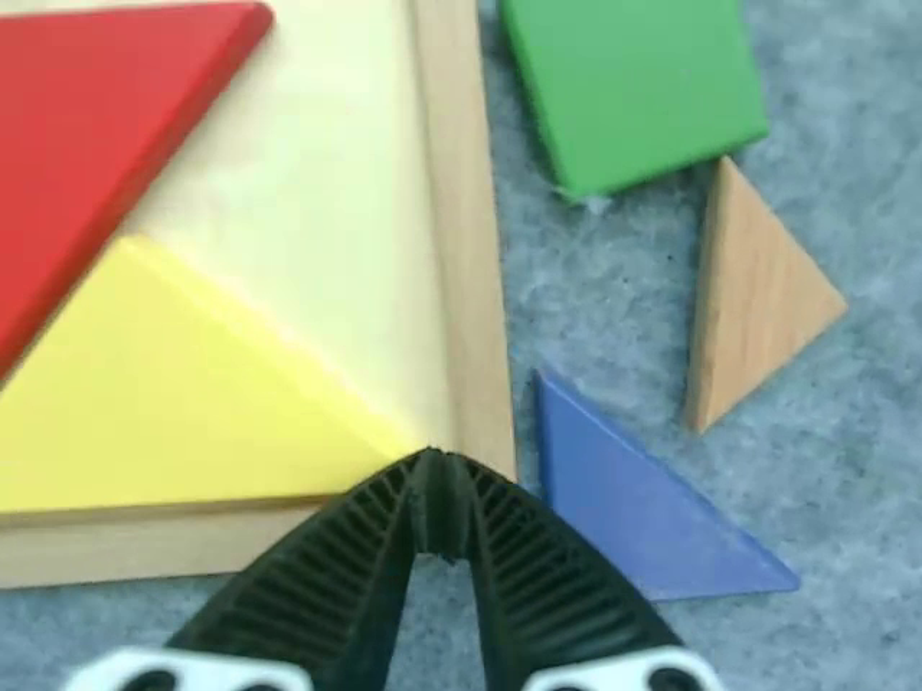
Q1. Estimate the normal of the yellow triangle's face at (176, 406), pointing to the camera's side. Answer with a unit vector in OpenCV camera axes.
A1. (0.00, 0.18, -0.98)

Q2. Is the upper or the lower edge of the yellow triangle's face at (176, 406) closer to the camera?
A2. upper

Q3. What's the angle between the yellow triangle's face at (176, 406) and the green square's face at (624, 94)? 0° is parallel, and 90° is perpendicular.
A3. 2 degrees

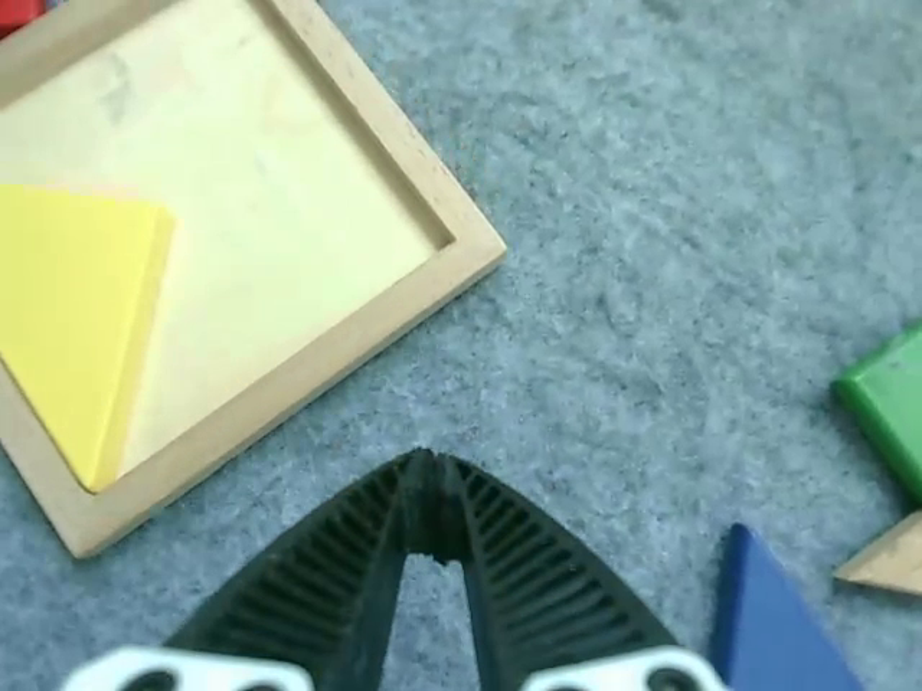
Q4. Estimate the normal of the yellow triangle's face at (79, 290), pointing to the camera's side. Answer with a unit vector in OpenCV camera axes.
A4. (0.01, -0.23, -0.97)

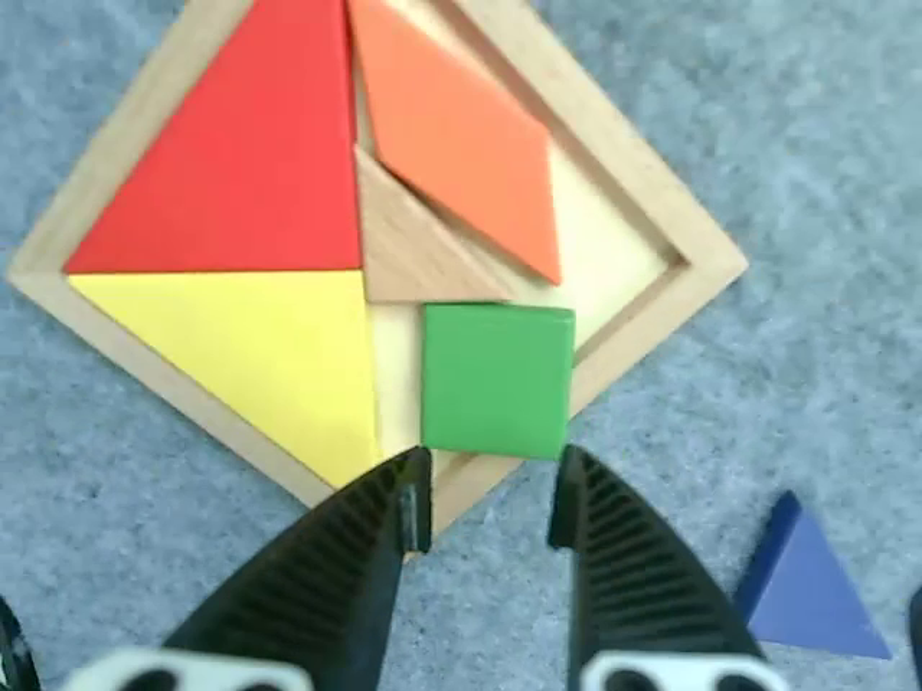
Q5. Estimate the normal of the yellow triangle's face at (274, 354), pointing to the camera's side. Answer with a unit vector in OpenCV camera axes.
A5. (-0.04, 0.41, -0.91)

